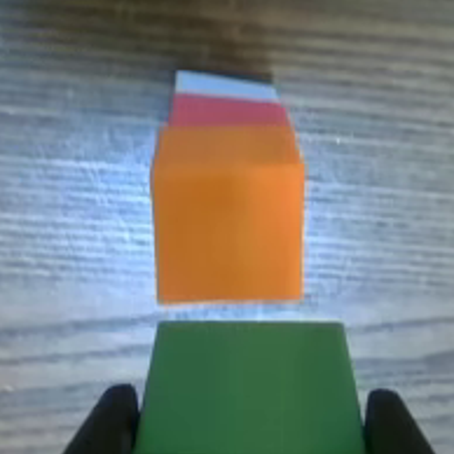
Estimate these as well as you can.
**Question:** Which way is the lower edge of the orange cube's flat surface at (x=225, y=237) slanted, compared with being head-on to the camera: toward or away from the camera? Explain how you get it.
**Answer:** Normal (right, down, forward): (-0.01, 0.31, -0.95)
Result: away

